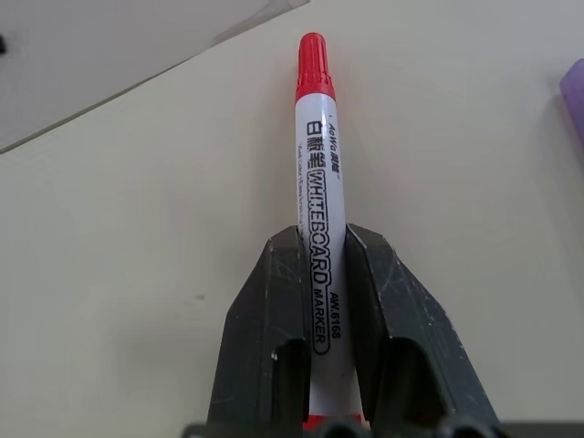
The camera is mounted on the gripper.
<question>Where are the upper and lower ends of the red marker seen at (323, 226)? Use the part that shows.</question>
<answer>(310, 33) and (337, 423)</answer>
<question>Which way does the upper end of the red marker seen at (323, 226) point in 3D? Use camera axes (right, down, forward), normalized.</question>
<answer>[-0.02, -0.89, 0.45]</answer>
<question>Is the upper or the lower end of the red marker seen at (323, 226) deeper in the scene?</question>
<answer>The upper end</answer>
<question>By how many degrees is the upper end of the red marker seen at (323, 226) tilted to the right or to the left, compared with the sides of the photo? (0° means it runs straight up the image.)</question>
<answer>To the left by 4°</answer>
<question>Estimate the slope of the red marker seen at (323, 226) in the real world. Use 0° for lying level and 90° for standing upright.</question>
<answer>0°</answer>
